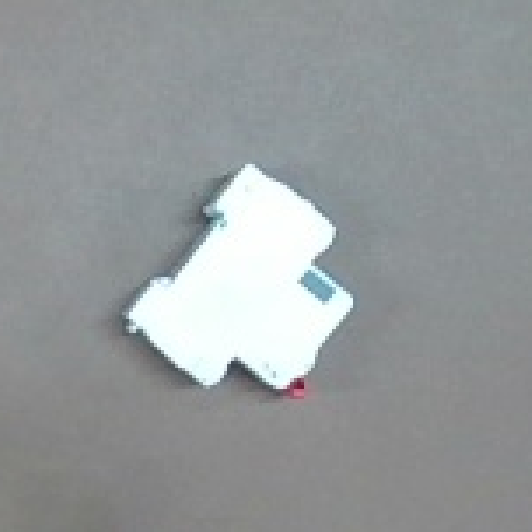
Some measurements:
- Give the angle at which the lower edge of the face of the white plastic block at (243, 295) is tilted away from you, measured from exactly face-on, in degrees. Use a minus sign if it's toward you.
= 1
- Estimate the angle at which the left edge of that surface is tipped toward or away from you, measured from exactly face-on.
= toward me by 8 degrees
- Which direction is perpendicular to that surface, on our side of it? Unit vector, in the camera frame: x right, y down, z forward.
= (0.15, 0.01, -0.99)
